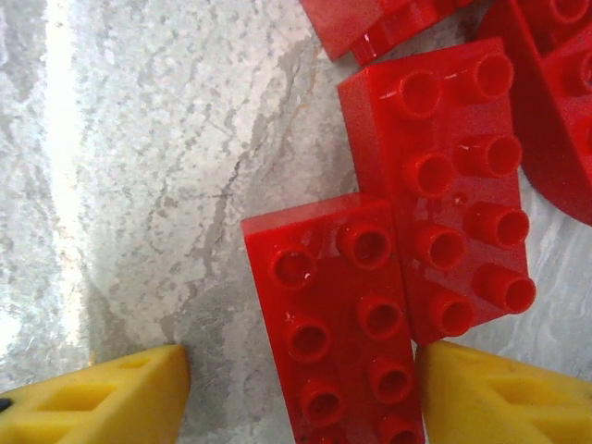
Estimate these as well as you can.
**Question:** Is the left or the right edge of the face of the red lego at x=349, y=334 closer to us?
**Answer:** left

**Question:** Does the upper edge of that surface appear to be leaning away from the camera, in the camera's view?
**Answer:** nope

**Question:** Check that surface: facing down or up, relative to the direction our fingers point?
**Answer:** up

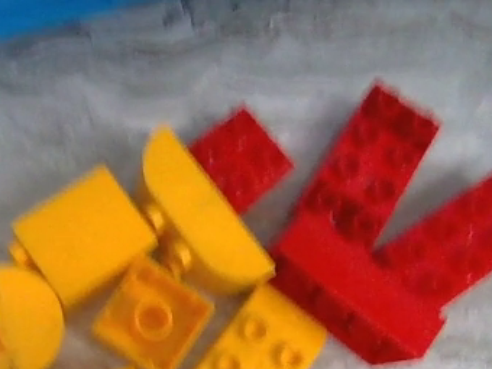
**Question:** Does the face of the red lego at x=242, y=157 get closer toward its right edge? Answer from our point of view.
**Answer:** nope

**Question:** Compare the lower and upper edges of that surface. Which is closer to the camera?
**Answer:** lower

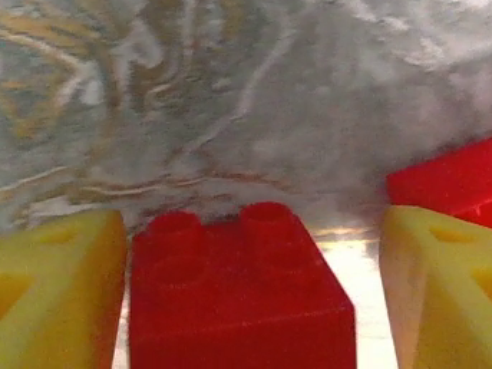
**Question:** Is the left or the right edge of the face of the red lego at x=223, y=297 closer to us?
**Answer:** right

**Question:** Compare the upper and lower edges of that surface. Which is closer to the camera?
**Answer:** lower

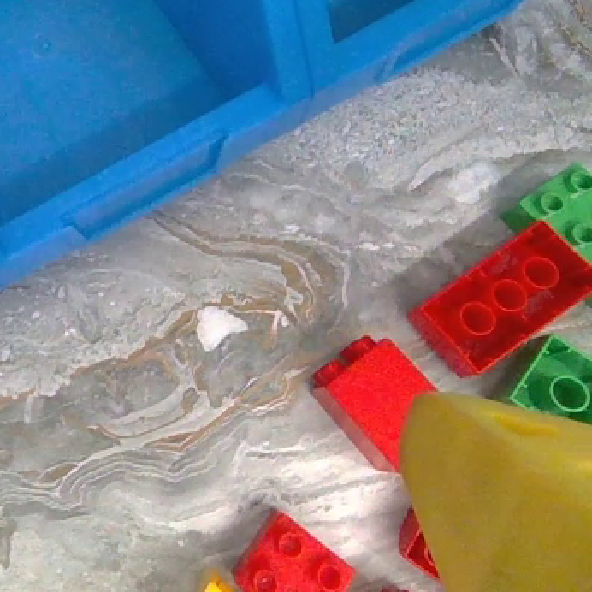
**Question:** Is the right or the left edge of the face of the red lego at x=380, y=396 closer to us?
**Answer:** left

